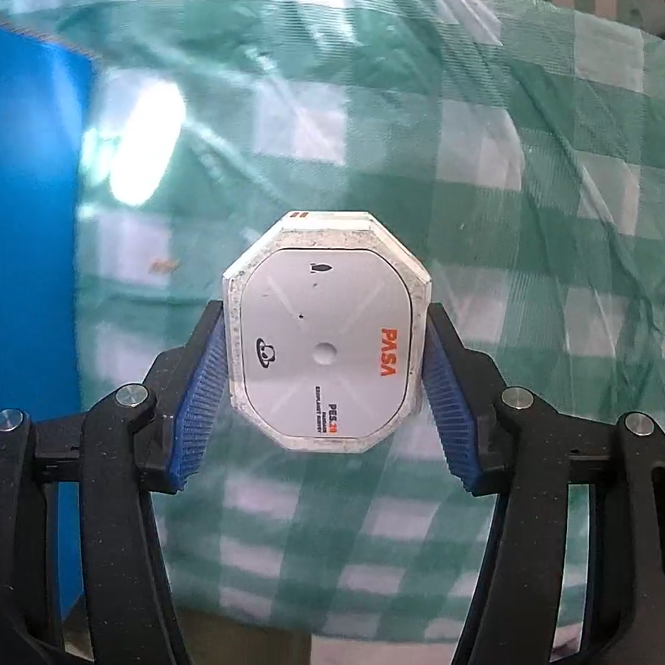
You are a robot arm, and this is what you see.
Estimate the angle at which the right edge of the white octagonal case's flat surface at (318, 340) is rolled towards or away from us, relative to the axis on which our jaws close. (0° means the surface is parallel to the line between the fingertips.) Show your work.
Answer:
Normal (right, down, forward): [-0.04, 0.31, -0.95]
Line between the fingertips: [1.00, 0.00, 0.02]
Result: 4° towards
